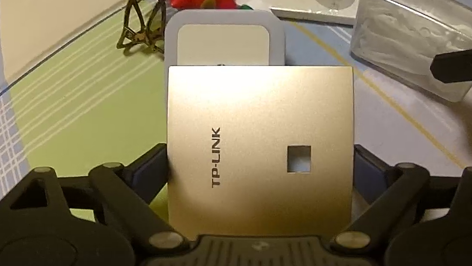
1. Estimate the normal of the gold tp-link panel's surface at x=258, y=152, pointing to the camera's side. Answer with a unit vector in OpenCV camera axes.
[-0.13, 0.01, -0.99]
